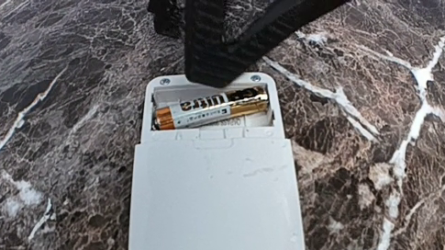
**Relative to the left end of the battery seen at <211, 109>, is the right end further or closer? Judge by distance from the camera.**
further

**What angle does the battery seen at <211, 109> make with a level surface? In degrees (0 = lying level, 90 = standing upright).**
2 degrees

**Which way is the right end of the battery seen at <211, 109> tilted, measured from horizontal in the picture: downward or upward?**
up

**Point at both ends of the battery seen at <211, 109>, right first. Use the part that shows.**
<268, 97> and <153, 124>

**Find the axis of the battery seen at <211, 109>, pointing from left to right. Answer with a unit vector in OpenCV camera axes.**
[0.96, -0.22, 0.17]

